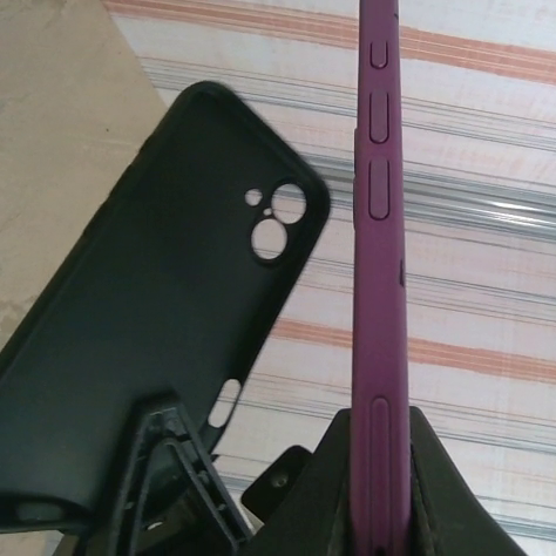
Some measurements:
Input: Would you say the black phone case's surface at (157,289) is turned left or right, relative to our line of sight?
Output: Right.
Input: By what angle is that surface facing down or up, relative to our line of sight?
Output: Down by 13°.
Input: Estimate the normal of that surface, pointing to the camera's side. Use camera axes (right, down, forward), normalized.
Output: x=0.62, y=0.18, z=-0.76
